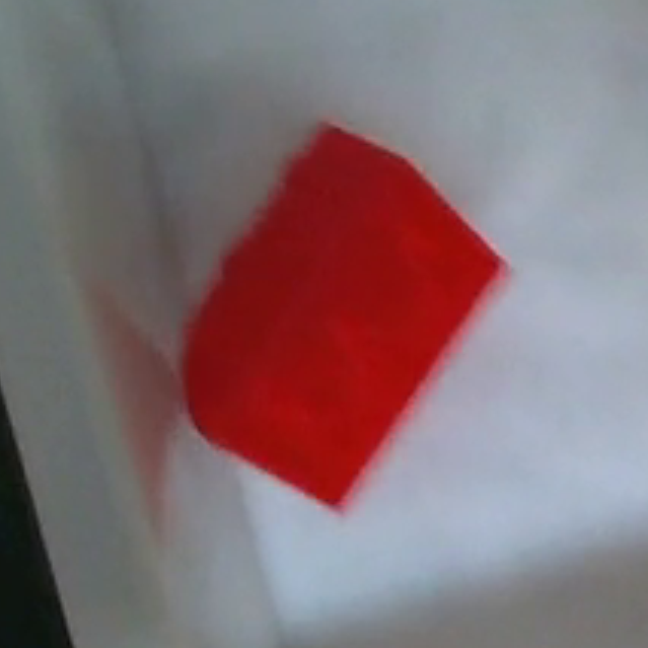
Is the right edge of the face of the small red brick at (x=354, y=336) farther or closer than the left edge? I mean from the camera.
Farther
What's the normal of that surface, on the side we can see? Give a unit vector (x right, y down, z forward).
x=0.17, y=0.17, z=-0.97
